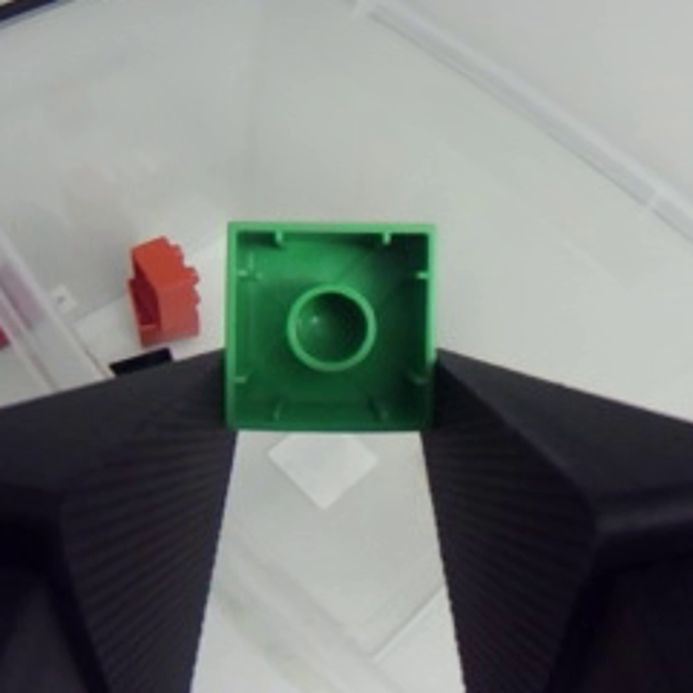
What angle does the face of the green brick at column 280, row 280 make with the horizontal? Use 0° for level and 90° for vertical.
31°

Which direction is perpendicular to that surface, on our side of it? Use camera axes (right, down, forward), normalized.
[0.04, 0.01, -1.00]

